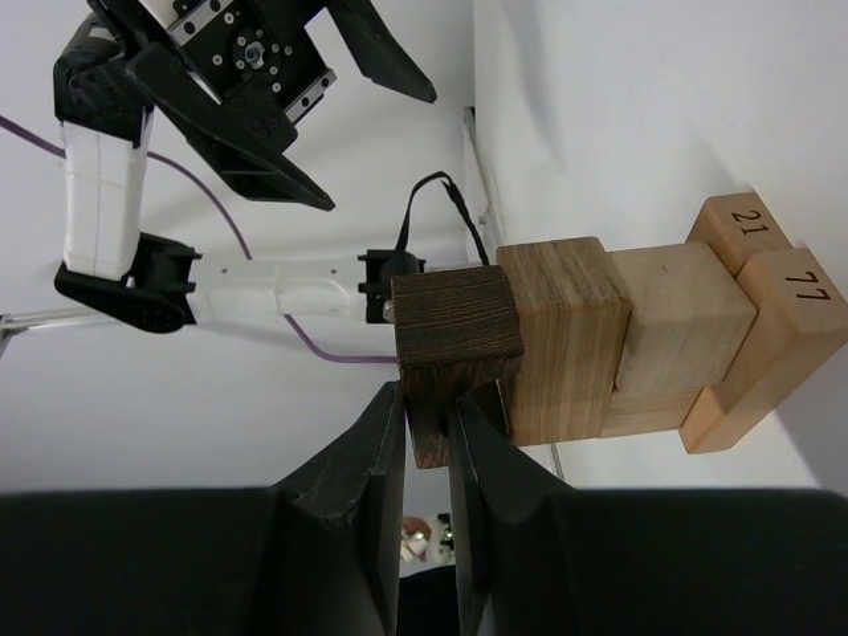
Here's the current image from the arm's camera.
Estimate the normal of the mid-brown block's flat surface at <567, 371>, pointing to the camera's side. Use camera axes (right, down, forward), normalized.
x=0.08, y=0.66, z=-0.74

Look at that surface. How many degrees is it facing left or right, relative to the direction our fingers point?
5 degrees right

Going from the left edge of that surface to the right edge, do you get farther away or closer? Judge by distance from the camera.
Farther away

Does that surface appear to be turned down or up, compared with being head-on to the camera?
Down

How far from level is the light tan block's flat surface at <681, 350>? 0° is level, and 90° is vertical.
89 degrees

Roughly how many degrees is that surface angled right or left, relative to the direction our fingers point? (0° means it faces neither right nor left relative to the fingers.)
3 degrees right

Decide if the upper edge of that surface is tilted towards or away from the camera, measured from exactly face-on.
Towards

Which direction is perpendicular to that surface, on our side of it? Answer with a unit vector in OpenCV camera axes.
x=0.05, y=0.69, z=-0.72

